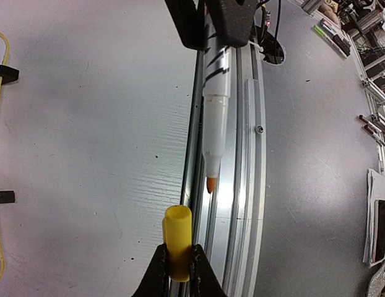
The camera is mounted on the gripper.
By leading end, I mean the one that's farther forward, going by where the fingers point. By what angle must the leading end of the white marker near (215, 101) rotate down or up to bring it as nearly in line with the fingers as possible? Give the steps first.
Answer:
Ends: upper (215, 10); lower (212, 192)
Axis, lower to upper (right, down, forward): [0.02, -0.98, -0.18]
Fingers: [-0.04, -0.45, 0.89]
Result: Turn it down by 74 degrees.
